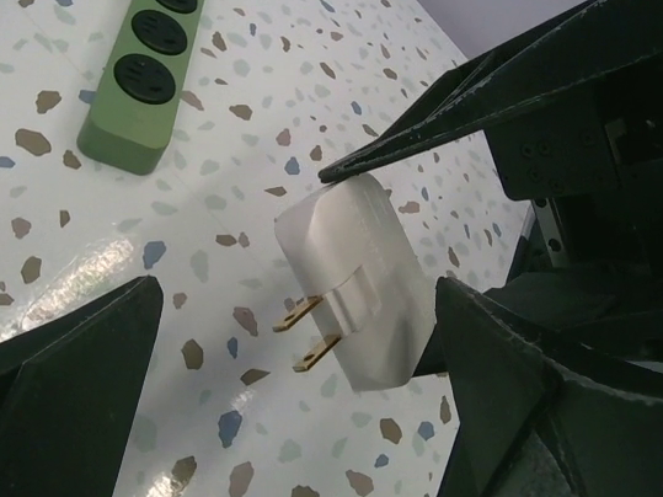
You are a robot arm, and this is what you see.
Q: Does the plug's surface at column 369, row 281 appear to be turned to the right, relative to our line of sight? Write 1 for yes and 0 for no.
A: 1
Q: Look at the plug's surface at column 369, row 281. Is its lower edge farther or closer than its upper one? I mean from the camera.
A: closer
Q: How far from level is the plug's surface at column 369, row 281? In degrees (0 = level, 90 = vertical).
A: 17 deg
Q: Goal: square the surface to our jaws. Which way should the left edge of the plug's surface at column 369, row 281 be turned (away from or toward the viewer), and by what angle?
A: turn it away from the viewer by 50 deg
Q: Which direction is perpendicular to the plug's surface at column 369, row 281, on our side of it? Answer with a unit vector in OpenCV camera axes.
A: [0.79, -0.25, -0.56]
